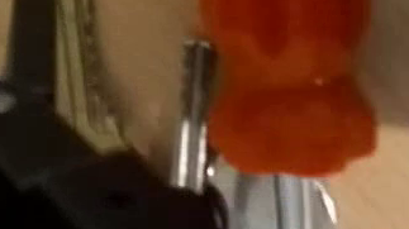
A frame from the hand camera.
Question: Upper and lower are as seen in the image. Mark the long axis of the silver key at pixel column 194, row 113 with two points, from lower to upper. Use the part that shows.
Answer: column 187, row 191 and column 201, row 38

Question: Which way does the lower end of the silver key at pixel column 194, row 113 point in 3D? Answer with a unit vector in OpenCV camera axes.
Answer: [-0.10, 0.94, 0.32]

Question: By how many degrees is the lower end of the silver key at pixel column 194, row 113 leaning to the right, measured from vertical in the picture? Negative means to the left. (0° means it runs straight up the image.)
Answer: -5

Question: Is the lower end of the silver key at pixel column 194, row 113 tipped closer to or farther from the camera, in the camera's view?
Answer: farther

